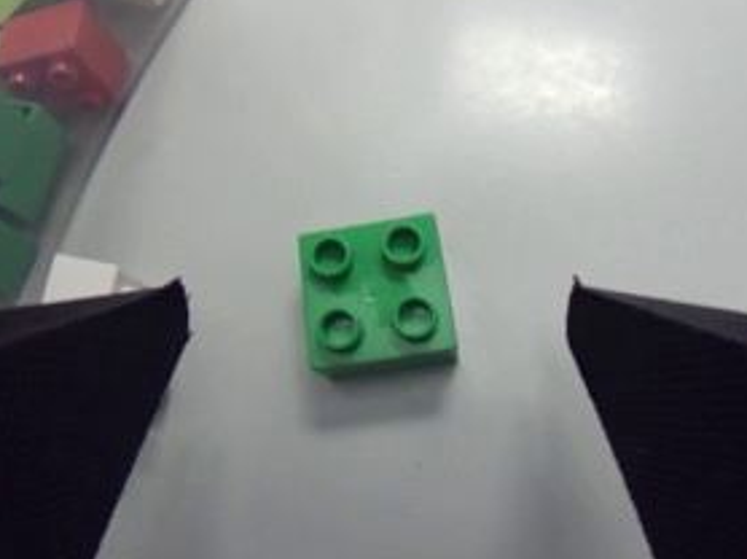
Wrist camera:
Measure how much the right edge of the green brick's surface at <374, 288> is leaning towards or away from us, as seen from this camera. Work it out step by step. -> Normal (right, down, forward): x=-0.11, y=-0.26, z=-0.96
Result: 7° towards
